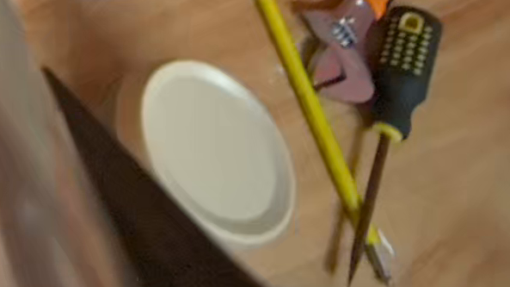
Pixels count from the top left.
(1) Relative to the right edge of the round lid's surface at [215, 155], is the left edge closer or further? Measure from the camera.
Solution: closer
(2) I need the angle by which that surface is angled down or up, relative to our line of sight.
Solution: 10° up
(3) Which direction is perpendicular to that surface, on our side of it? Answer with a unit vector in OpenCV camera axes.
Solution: x=0.59, y=-0.16, z=-0.79
